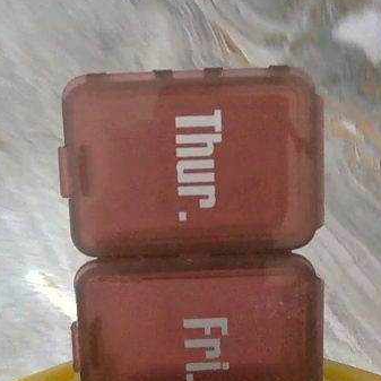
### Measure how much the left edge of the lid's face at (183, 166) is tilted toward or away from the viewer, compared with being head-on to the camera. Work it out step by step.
Normal (right, down, forward): (-0.03, 0.07, -1.00)
Result: 2 degrees away.

